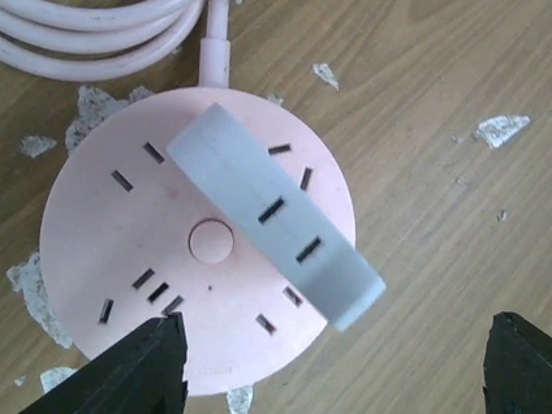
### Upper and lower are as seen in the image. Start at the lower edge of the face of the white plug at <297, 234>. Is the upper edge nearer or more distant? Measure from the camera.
nearer

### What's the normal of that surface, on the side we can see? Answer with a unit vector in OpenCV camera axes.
[0.12, 0.15, -0.98]

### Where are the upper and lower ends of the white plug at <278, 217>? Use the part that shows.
<191, 124> and <366, 310>

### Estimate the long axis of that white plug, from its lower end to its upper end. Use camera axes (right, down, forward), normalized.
[-0.67, -0.72, -0.18]

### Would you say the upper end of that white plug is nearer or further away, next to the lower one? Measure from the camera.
nearer

